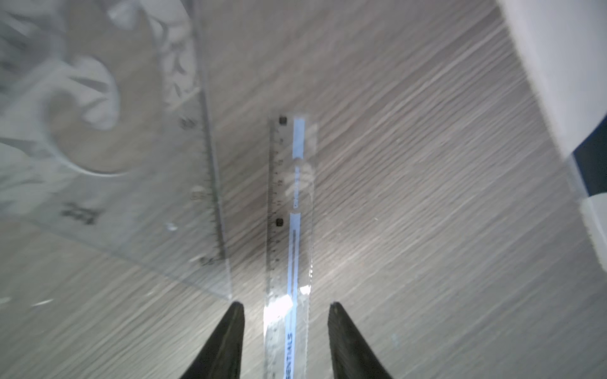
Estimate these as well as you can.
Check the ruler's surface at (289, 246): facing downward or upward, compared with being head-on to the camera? Down
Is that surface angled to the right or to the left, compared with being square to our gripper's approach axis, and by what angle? Right by 6°
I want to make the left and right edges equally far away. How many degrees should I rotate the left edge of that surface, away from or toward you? Turn it away from me by 5°
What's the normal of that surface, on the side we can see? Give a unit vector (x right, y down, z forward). (0.14, 0.12, -0.98)
